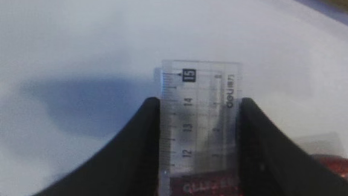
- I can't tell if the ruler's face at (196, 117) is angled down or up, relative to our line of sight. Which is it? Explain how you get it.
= Normal (right, down, forward): [-0.10, 0.31, -0.95]
Result: Down.
